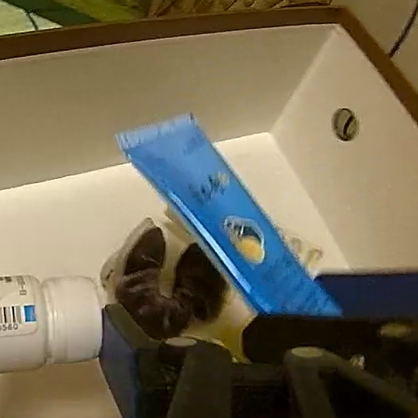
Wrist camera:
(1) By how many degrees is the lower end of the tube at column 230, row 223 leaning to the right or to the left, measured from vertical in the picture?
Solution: 39 degrees right
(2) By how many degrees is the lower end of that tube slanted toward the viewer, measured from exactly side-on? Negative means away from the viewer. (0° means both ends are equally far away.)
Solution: 4
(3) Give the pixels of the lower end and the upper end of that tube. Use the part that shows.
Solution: column 317, row 334 and column 138, row 114
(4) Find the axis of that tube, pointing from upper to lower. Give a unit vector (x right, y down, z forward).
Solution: [0.64, 0.76, -0.10]
